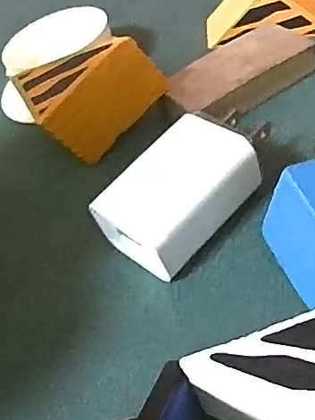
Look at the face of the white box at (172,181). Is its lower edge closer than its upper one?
Yes
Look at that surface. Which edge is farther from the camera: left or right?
Left
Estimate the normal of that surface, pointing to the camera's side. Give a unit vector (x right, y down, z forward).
[-0.25, -0.58, -0.78]
